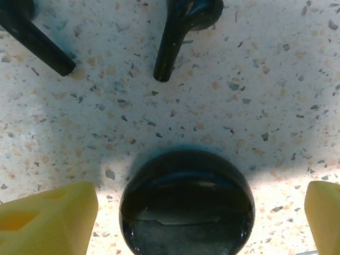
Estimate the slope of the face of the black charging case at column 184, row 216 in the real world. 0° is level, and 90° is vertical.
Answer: 4 degrees
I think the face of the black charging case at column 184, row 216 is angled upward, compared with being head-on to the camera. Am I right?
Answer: nope
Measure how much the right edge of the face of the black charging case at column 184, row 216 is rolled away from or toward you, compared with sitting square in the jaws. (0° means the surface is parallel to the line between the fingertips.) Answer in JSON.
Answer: {"direction": "away", "degrees": 5}
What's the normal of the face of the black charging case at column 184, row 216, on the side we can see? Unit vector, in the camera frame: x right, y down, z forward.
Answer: [-0.01, 0.39, -0.92]
